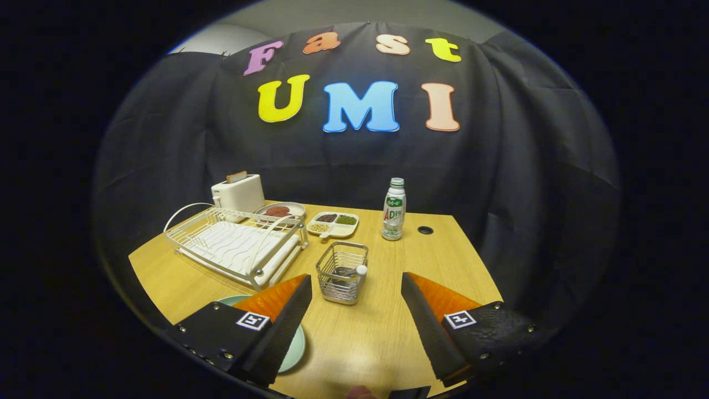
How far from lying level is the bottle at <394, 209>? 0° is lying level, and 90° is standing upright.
87 degrees

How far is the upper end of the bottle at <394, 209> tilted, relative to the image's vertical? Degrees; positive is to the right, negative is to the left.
6

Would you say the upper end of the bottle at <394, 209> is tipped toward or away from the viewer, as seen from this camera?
Toward the viewer

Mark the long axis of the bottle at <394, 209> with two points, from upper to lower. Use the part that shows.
<397, 178> and <391, 240>

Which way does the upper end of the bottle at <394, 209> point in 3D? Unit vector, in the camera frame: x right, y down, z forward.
x=0.02, y=-0.97, z=-0.25

